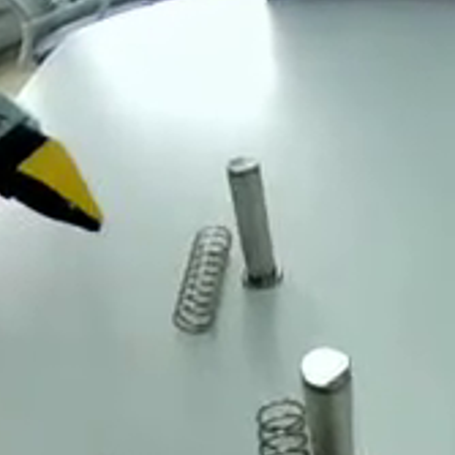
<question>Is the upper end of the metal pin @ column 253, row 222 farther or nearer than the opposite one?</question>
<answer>nearer</answer>
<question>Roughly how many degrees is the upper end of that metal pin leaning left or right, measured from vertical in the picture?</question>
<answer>10° left</answer>
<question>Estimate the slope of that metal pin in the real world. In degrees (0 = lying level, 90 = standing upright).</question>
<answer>89°</answer>
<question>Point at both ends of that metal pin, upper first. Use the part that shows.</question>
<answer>column 242, row 157 and column 264, row 287</answer>
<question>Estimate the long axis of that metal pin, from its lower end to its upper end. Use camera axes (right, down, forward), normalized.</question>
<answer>(-0.19, -0.78, -0.60)</answer>
